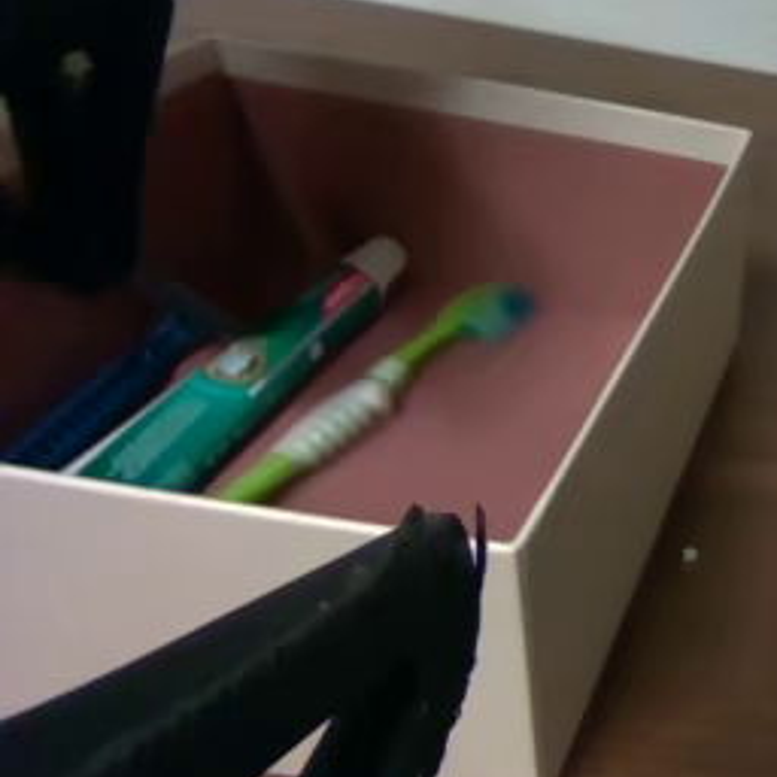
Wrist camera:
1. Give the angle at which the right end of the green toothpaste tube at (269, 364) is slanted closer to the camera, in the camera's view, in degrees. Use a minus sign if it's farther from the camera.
-33
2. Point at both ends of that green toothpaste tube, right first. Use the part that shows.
(402, 250) and (112, 498)
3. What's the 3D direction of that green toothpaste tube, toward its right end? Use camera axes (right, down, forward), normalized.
(0.54, -0.63, 0.56)
